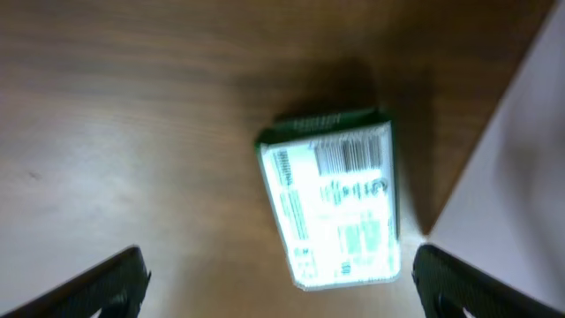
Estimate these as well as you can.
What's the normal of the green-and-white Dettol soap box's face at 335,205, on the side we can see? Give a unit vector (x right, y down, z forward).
x=-0.09, y=0.44, z=-0.90
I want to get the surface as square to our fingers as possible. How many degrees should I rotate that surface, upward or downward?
0 deg
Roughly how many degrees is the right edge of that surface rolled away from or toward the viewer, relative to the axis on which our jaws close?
toward by 5 deg
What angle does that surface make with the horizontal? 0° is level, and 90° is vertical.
2 deg
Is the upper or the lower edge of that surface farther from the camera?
lower
